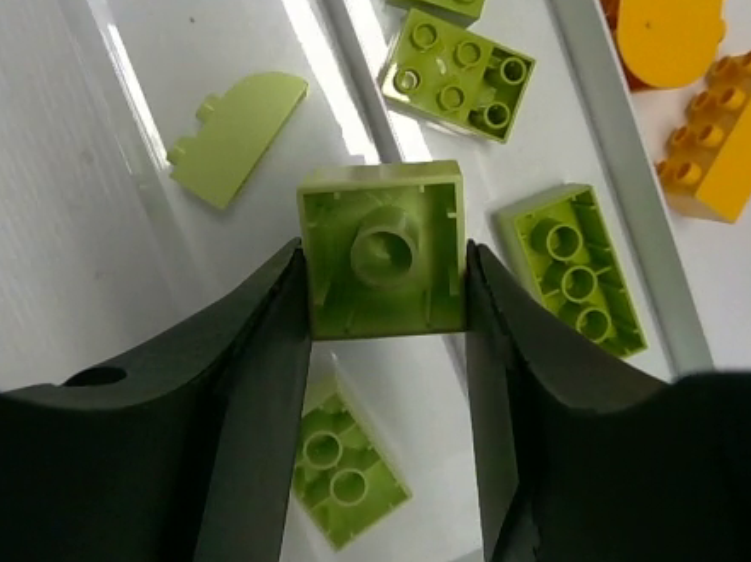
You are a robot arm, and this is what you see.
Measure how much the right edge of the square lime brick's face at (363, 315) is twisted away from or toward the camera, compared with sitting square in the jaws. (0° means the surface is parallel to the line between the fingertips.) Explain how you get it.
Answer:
Normal (right, down, forward): x=0.00, y=0.22, z=-0.98
Line between the fingertips: x=1.00, y=0.01, z=-0.06
Result: away from the camera by 4°
